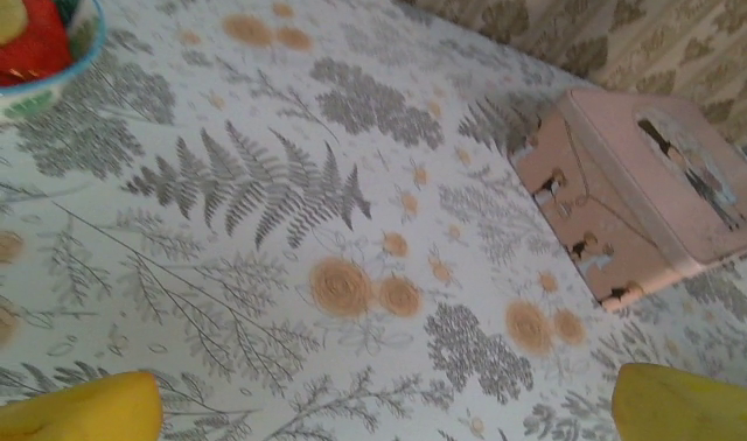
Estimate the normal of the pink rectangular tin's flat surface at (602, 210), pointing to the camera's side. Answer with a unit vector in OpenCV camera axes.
x=-0.84, y=0.14, z=-0.53
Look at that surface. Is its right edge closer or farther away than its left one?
closer
